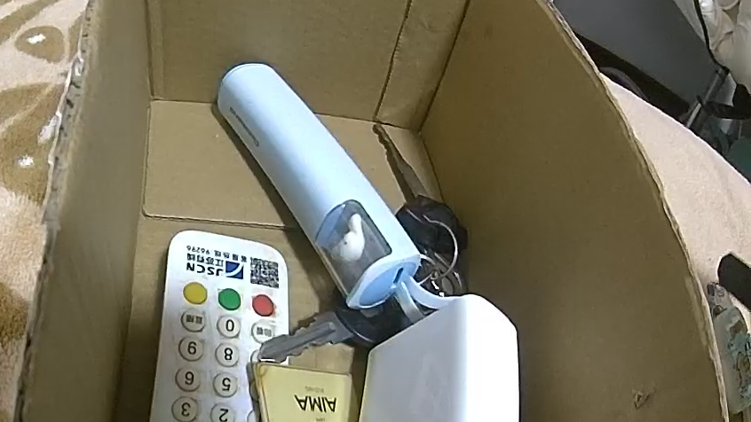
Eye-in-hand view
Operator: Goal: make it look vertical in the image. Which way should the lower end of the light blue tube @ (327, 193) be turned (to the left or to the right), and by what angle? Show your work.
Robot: Ends: lower (410, 326); upper (230, 69)
Result: Turn it 35 deg left.
